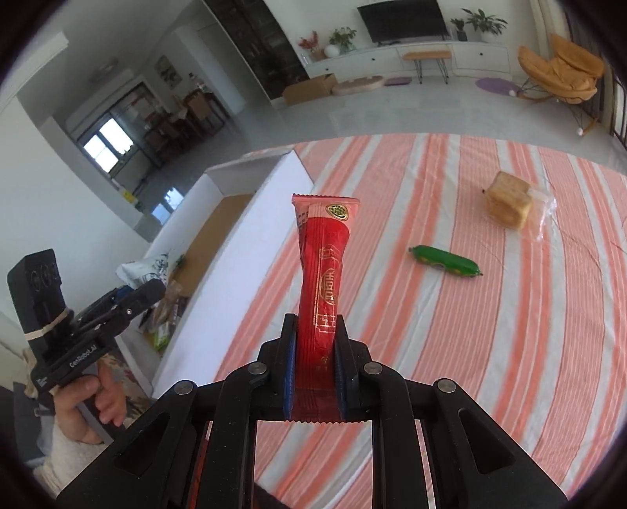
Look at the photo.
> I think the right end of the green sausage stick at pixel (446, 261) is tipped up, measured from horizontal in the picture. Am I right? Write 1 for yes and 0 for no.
0
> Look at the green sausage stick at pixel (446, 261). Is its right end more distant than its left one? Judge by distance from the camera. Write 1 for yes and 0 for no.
0
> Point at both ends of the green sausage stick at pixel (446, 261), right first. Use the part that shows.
(482, 273) and (409, 249)
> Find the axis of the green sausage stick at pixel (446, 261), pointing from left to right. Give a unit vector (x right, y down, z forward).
(0.73, 0.28, -0.62)
